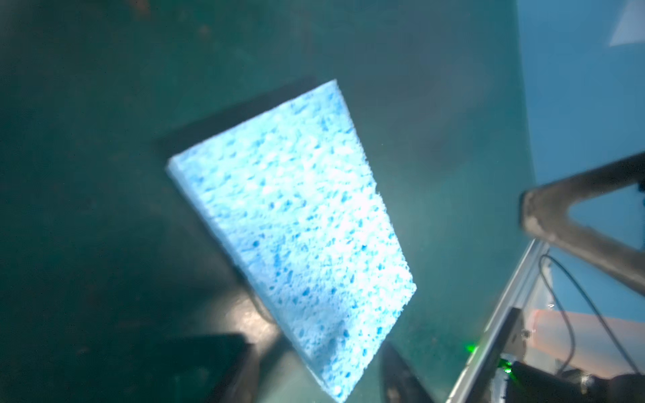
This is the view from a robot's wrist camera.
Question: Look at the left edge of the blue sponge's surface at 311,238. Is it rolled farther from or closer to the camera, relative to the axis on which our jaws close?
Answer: Closer.

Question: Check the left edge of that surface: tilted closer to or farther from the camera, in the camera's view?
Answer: Closer.

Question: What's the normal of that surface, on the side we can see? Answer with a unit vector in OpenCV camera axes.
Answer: [0.56, -0.05, -0.83]

